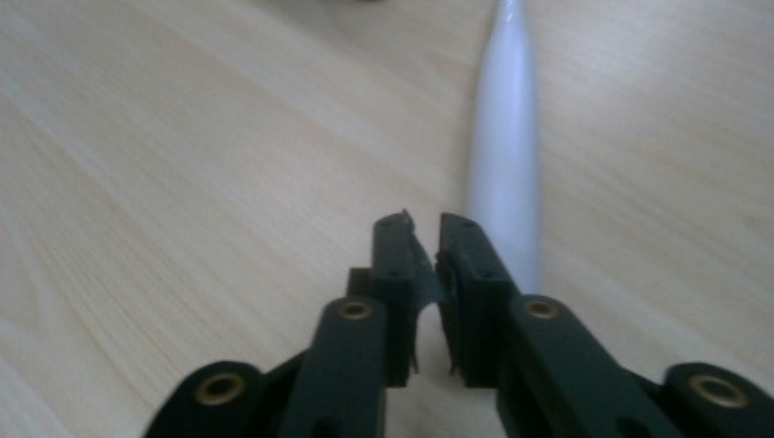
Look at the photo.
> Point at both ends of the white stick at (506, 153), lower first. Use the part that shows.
(507, 292) and (505, 0)
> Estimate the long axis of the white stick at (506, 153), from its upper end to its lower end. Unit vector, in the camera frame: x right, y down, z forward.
(-0.14, 0.88, -0.46)
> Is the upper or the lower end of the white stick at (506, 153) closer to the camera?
Lower
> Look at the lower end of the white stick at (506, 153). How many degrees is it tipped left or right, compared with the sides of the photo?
0 degrees
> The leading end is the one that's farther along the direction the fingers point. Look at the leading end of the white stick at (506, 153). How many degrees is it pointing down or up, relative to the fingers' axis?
44 degrees up
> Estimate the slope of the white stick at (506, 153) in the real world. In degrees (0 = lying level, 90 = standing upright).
1 degree
